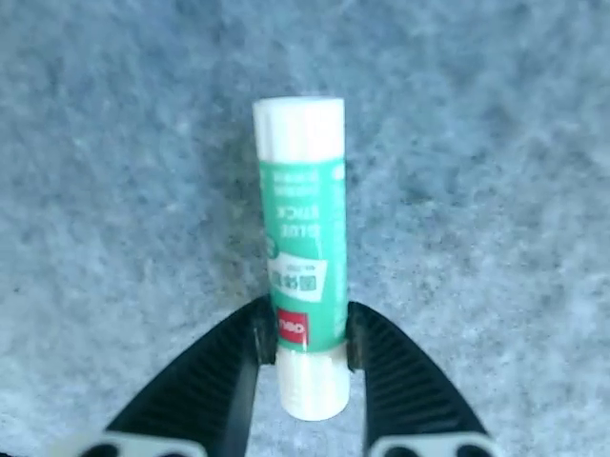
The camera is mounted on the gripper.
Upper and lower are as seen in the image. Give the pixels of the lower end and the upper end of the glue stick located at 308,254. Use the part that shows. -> 320,420 and 295,96
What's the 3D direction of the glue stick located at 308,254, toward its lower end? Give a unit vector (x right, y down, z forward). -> (0.07, 0.92, 0.39)
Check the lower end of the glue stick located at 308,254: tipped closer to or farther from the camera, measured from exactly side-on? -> farther
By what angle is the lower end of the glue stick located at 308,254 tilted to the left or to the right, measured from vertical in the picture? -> right by 4 degrees
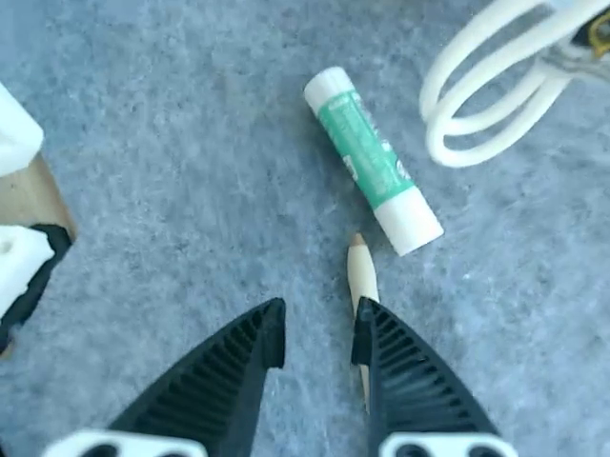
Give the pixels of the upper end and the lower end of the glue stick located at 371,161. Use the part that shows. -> 318,73 and 423,245
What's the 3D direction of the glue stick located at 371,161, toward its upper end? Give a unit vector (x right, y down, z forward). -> (-0.48, -0.86, 0.17)
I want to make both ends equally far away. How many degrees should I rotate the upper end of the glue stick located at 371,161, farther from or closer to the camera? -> turn it closer to the camera by 14 degrees
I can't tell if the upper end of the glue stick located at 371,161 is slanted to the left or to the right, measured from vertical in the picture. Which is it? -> left
